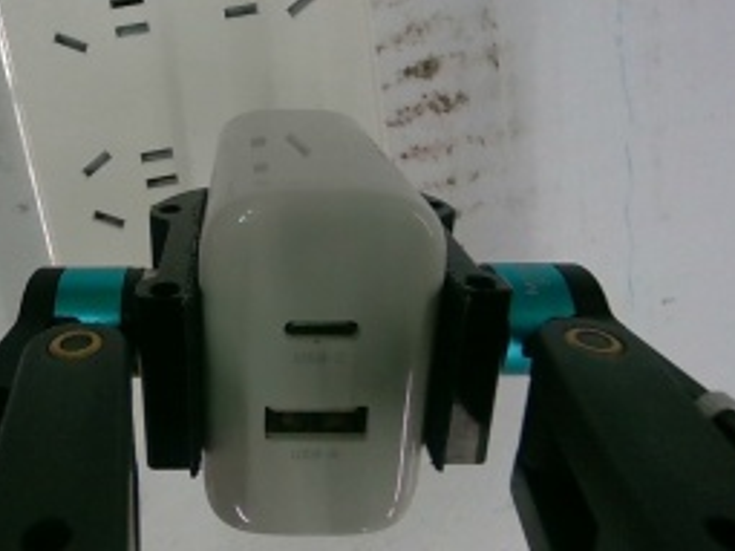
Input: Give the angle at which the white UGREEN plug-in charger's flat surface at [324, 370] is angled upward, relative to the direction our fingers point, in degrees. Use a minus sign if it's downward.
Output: 2
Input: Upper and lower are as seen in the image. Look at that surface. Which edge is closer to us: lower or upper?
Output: the upper edge
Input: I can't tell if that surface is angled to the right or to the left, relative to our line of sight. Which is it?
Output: to the right
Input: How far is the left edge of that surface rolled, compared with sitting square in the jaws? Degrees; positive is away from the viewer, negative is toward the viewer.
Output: -2
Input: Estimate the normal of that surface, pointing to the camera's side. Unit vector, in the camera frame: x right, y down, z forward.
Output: (0.23, 0.38, -0.89)
